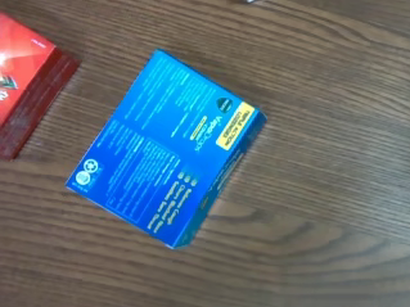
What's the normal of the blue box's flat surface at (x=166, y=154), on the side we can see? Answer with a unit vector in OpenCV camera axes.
x=-0.35, y=-0.12, z=-0.93
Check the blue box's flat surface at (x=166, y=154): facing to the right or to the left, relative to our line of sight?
left
